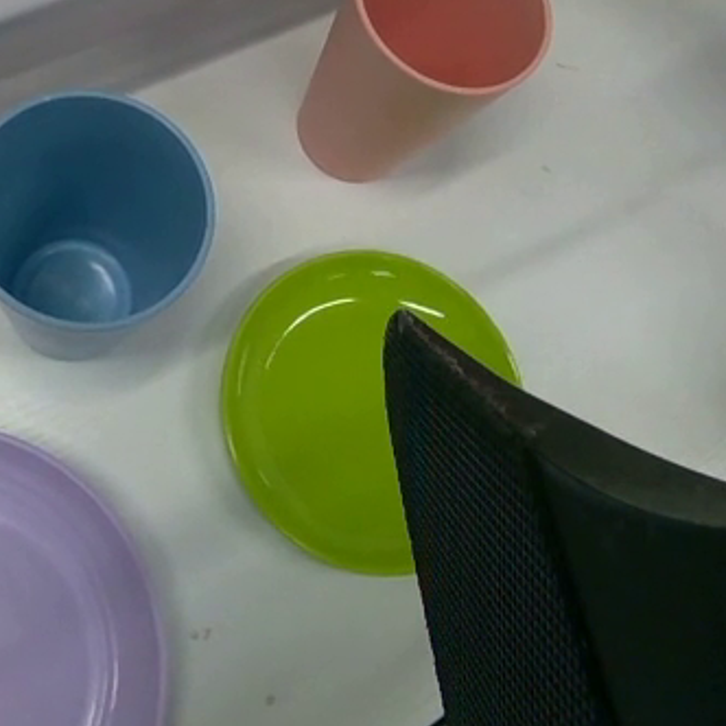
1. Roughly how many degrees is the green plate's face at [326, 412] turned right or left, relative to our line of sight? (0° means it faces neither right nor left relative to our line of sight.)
Right by 20°.
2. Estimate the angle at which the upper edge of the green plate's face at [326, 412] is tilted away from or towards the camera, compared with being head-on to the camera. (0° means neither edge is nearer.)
Away from the camera by 8°.
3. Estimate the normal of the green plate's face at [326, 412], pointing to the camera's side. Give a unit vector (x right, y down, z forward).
x=0.37, y=-0.19, z=-0.91
